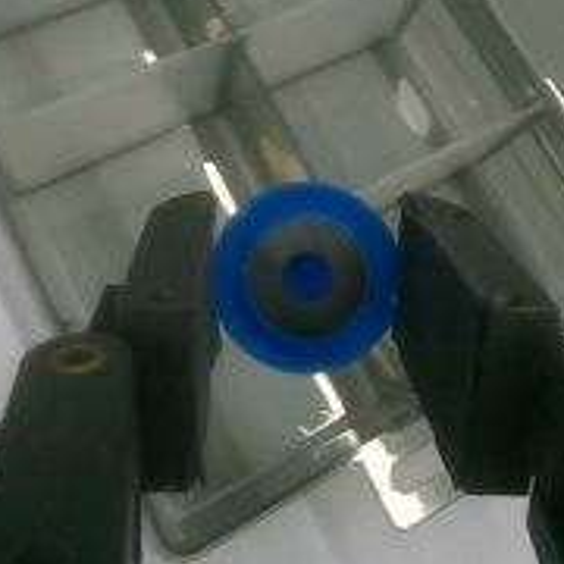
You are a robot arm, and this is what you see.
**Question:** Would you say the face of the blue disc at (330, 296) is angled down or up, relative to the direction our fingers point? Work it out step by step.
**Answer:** Normal (right, down, forward): [0.03, 0.13, -0.99]
Fingers: [-0.06, -0.41, 0.91]
Result: up

